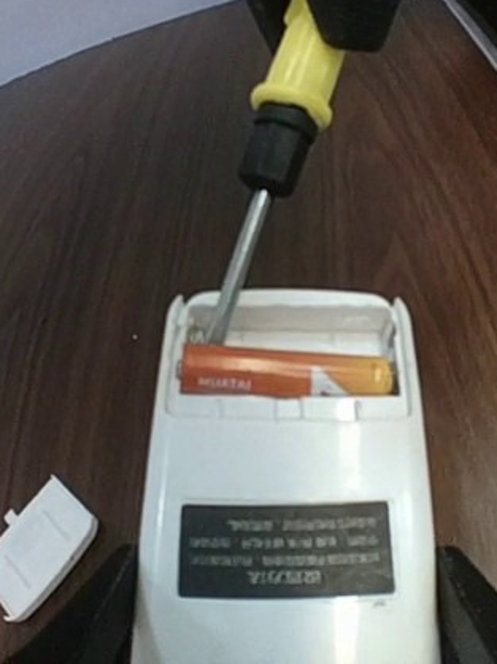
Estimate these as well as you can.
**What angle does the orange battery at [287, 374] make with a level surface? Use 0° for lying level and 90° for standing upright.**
17°

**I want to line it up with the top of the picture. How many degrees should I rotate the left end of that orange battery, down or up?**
turn it 3° down

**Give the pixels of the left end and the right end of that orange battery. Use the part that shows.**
[181, 368] and [393, 378]

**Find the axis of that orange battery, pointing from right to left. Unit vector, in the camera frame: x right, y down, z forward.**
x=-1.00, y=-0.05, z=0.07

